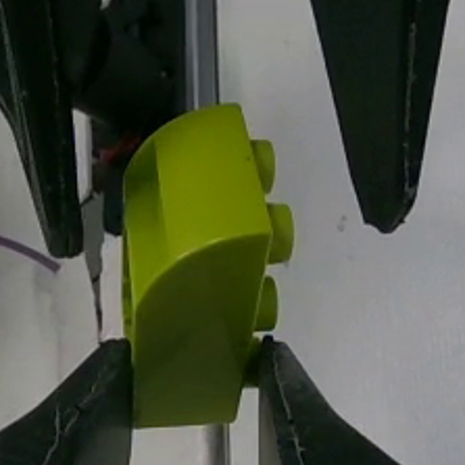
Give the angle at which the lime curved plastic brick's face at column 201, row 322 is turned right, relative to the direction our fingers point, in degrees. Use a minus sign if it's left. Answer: 9
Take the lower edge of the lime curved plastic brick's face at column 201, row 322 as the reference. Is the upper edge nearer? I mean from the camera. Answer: yes
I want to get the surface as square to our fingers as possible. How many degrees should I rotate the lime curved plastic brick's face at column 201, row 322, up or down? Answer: turn it up by 1°
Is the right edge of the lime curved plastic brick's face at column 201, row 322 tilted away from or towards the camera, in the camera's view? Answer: away from the camera
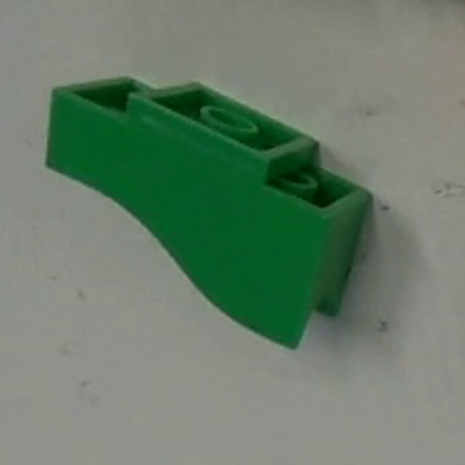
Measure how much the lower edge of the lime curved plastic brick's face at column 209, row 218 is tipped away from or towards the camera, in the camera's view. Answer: away from the camera by 15°
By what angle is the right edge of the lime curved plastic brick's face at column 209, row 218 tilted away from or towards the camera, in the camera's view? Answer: towards the camera by 27°
